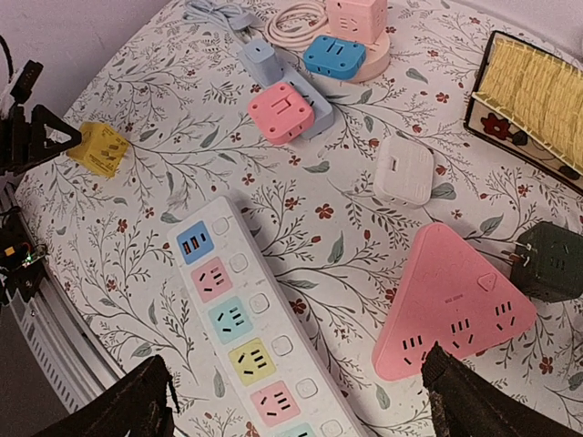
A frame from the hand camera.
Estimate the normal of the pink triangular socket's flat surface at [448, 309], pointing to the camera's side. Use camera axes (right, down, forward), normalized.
(-0.17, -0.14, -0.97)
